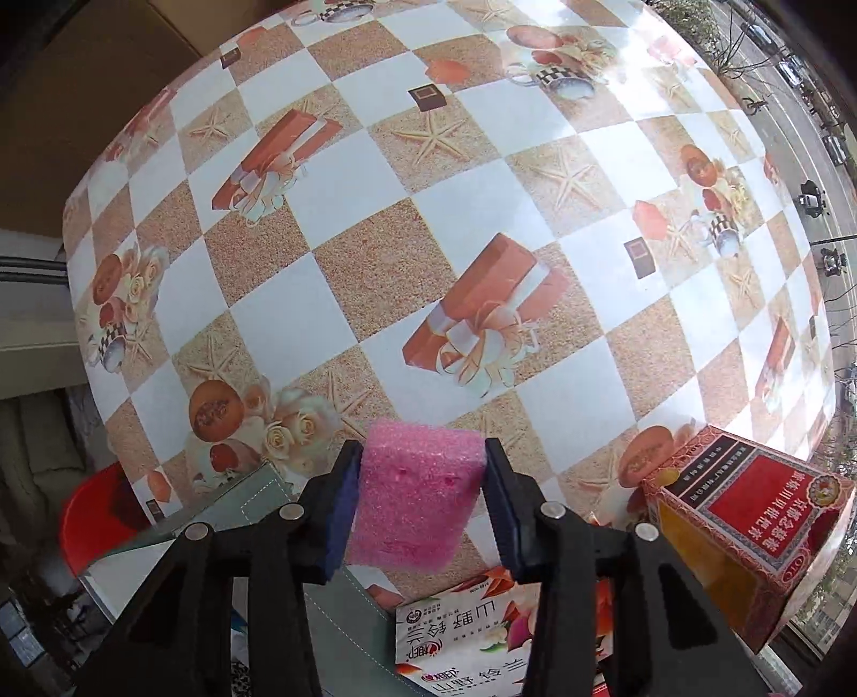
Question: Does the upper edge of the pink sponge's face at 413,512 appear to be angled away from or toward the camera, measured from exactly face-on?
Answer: toward the camera

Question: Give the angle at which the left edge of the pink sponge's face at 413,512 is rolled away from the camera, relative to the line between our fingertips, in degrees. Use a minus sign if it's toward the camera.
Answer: 1

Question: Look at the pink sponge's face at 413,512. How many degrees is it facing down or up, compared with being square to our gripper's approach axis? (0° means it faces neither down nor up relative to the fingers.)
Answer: 4° down

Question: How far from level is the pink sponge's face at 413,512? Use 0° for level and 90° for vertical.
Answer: 15°

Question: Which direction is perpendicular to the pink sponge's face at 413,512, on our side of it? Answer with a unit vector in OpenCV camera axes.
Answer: (0.01, 0.29, -0.96)

